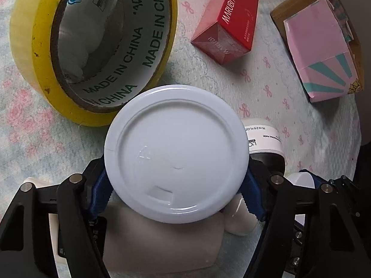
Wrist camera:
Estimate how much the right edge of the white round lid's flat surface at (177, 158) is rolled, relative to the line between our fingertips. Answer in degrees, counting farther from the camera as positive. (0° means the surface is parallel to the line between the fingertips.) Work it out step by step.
Normal (right, down, forward): [0.07, 0.07, -1.00]
Line between the fingertips: [1.00, 0.00, 0.06]
Result: 1
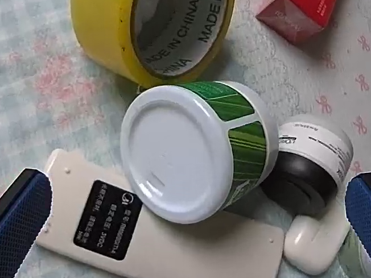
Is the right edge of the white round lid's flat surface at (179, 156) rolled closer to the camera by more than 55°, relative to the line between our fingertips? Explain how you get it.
Normal (right, down, forward): [-0.64, 0.23, -0.73]
Line between the fingertips: [1.00, 0.01, -0.03]
Result: no
